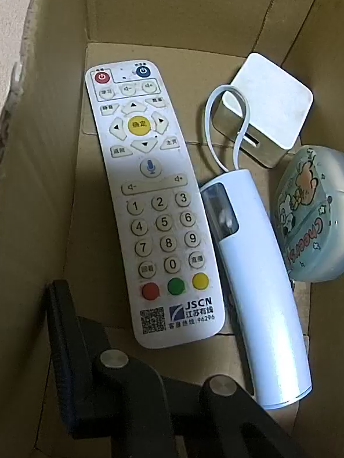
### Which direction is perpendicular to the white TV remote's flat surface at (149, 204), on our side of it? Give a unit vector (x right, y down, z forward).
[0.17, -0.25, -0.95]

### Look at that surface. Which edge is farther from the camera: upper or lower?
upper

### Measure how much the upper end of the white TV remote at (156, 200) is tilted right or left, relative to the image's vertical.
left by 12 degrees

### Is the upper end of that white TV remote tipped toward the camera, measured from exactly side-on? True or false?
false

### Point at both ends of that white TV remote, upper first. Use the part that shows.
(117, 60) and (180, 344)

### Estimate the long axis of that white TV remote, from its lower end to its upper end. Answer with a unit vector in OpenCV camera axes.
[-0.21, -0.95, 0.22]

